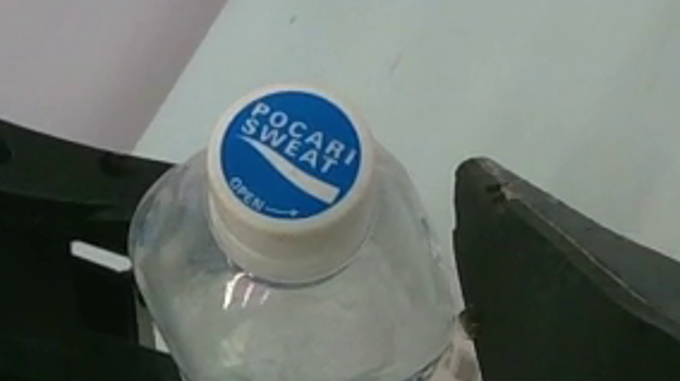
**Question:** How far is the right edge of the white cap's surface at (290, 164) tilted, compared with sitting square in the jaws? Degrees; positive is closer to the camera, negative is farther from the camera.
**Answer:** 2

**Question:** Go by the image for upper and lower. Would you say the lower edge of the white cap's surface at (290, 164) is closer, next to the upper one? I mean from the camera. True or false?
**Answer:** True.

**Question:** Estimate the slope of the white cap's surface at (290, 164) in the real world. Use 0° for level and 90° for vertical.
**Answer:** 39°.

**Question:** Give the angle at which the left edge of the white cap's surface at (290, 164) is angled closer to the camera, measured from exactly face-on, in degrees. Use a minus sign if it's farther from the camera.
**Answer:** 1

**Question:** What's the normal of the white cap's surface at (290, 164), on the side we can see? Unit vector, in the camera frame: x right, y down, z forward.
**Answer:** (0.06, -0.35, -0.94)

